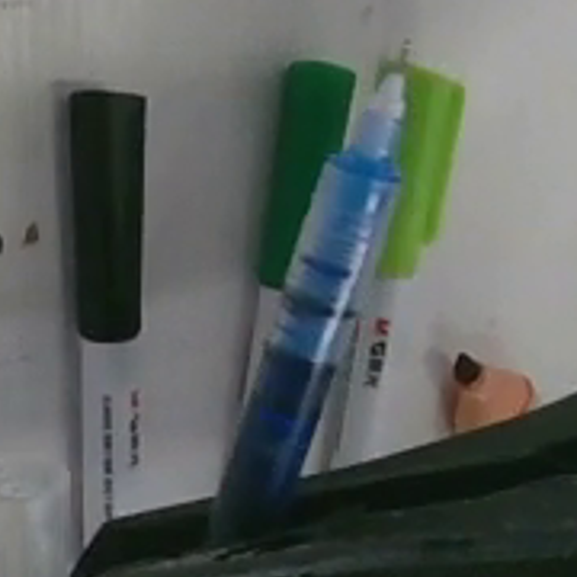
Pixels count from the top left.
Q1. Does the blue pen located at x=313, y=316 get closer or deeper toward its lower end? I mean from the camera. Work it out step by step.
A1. Ends: lower x=239, y=546; upper x=392, y=70
Axis, upper to lower (right, down, forward): [-0.27, 0.94, 0.22]
Result: Deeper

